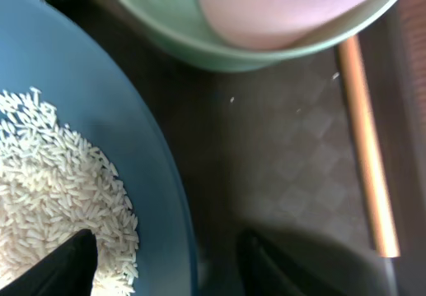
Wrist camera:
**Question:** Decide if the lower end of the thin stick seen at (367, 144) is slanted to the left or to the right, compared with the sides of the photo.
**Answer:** right

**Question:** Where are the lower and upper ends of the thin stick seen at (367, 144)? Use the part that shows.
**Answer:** (389, 257) and (346, 38)

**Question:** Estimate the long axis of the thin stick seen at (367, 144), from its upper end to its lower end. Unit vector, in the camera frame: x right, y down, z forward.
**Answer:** x=0.17, y=0.98, z=0.00

